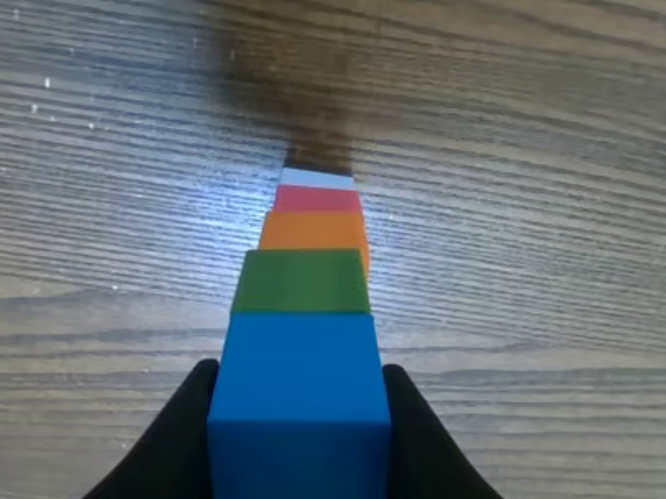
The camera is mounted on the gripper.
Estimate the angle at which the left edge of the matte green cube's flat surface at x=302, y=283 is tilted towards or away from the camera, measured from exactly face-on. towards the camera by 1 deg
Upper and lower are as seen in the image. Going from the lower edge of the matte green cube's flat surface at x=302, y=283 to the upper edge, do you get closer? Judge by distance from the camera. no
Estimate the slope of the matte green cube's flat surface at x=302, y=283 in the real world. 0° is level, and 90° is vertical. 84 deg
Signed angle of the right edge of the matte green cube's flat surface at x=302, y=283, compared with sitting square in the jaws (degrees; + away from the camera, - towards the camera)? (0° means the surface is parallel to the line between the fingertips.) -1
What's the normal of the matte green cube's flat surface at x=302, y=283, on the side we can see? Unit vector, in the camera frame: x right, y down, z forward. [0.04, -0.86, -0.51]
